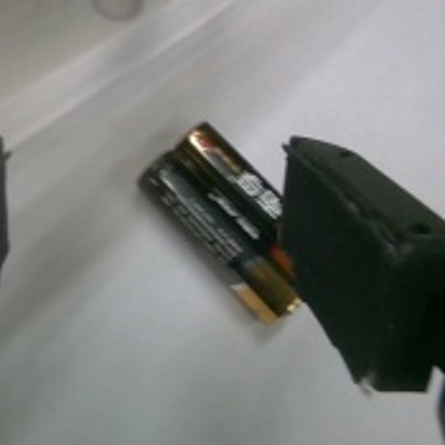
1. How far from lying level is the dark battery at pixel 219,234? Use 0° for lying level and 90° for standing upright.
1°
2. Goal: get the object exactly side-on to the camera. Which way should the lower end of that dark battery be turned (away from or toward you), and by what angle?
turn it toward me by 1°
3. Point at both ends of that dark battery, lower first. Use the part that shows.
290,311 and 154,162
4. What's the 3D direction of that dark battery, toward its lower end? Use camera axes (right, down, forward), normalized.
(0.67, 0.74, 0.01)
